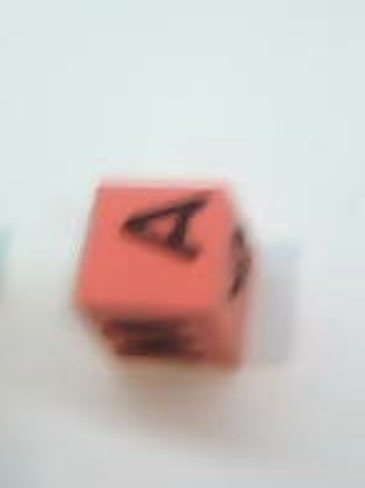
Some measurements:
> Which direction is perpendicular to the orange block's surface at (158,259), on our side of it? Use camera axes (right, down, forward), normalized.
[-0.24, -0.47, -0.85]
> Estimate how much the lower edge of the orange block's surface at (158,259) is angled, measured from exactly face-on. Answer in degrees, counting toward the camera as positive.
28
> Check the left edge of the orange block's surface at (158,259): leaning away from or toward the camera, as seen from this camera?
Away
